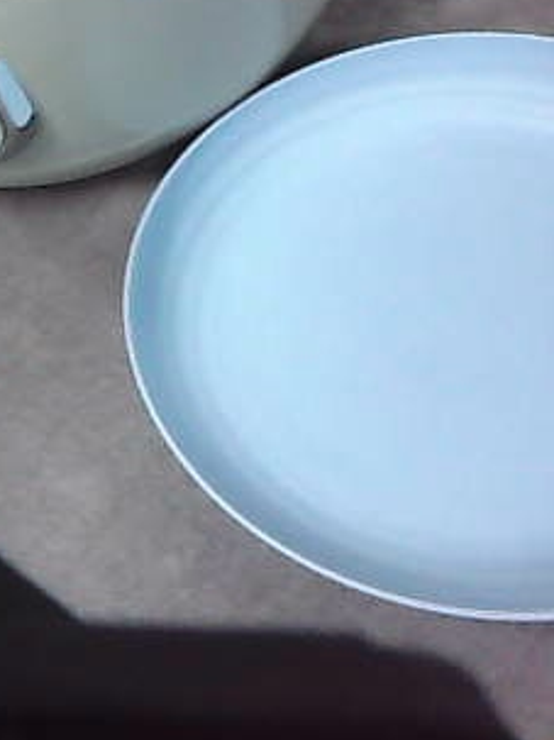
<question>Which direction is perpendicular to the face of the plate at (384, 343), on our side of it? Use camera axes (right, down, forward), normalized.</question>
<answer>[-0.10, -0.38, -0.92]</answer>
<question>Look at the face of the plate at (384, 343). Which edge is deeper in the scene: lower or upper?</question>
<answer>Upper</answer>
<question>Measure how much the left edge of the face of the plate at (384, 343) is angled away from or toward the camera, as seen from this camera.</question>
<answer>2° away</answer>
